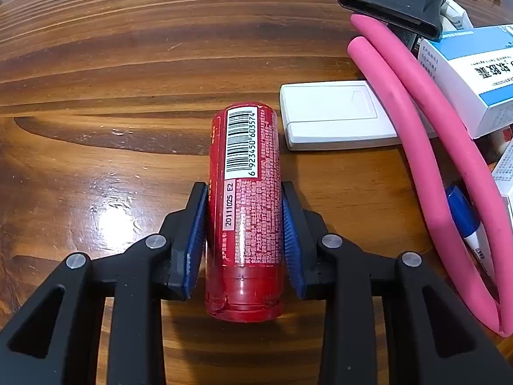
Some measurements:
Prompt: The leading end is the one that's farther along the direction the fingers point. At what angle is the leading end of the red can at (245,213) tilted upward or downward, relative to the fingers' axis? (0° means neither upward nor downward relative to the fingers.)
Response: up by 46°

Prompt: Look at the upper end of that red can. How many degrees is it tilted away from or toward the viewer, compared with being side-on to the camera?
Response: away by 11°

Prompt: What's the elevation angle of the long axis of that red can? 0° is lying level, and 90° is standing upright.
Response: 1°

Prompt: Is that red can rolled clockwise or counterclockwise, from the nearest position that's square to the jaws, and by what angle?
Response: 0°

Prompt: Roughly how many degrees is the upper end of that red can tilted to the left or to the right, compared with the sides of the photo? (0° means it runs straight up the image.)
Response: 0°

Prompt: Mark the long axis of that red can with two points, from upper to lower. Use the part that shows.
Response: (245,102) and (245,322)

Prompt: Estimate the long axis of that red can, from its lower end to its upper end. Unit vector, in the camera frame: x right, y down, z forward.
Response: [-0.02, -0.97, 0.23]

